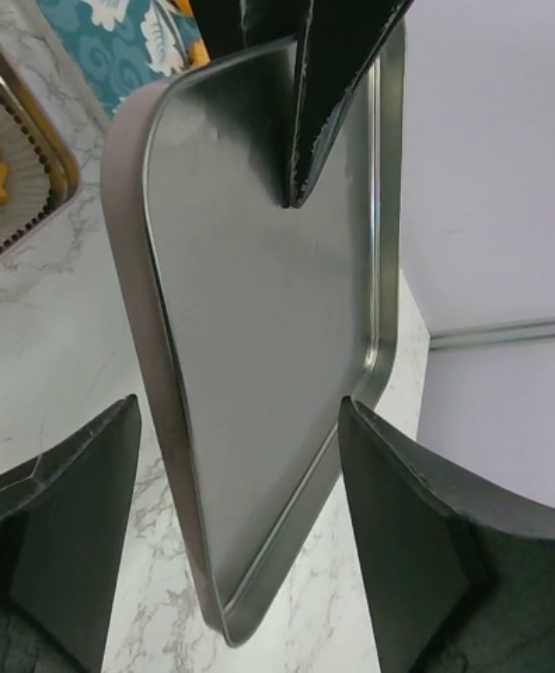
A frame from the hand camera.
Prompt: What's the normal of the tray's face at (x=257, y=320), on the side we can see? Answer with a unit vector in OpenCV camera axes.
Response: x=0.90, y=0.19, z=-0.38

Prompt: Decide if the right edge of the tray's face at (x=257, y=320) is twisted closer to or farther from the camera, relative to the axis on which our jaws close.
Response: Farther from the camera.

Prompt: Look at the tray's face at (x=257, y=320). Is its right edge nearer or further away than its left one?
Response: Further away.

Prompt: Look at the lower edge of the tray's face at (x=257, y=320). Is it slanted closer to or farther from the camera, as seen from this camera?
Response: Farther from the camera.

